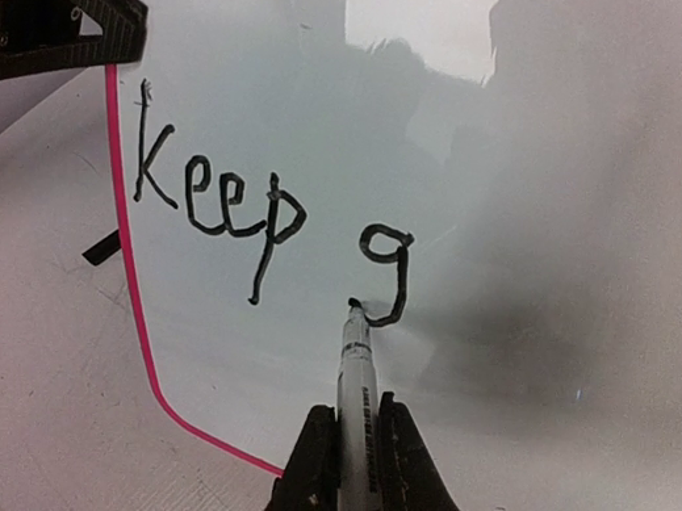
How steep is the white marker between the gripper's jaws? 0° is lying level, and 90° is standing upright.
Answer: 36°
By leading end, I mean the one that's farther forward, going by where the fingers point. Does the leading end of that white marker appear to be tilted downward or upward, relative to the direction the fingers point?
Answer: downward
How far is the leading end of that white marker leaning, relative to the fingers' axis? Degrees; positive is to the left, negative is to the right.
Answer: 0
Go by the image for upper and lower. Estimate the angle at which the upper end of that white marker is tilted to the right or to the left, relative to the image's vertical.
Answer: to the left by 1°
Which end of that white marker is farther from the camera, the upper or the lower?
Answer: the upper end
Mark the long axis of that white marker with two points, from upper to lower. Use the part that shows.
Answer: (356,306) and (358,510)
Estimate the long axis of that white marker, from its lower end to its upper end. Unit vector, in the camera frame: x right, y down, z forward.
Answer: x=0.03, y=-0.35, z=0.94
